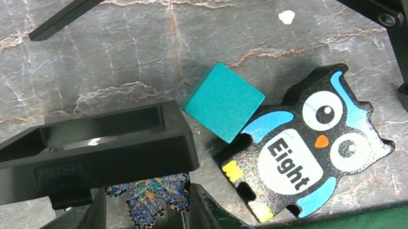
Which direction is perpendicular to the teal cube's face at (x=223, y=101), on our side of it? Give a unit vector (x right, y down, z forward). x=0.12, y=0.06, z=-0.99
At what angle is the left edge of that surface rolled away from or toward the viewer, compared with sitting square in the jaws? 3 degrees away.
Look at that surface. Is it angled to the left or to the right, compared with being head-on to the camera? Right.
